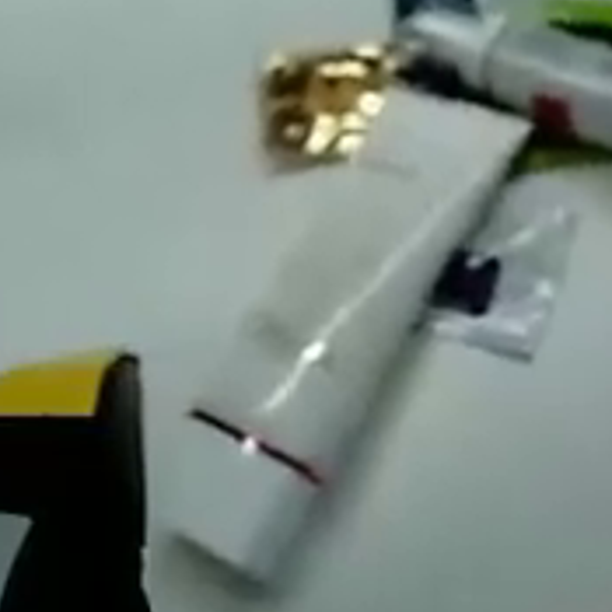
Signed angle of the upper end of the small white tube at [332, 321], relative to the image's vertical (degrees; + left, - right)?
-29
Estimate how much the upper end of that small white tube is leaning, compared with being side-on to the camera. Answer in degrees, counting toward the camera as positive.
-30
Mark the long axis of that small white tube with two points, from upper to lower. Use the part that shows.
[463, 87] and [208, 552]
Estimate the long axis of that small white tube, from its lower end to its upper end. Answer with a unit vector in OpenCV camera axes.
(0.46, -0.77, 0.44)
